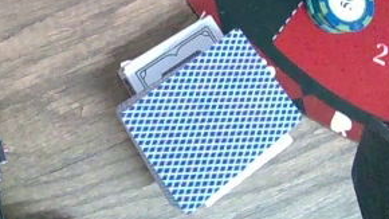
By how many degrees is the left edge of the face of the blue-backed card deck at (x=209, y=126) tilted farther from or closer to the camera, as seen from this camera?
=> closer to the camera by 18 degrees
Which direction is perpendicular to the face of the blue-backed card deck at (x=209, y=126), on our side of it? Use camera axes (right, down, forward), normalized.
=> (0.28, -0.01, -0.96)
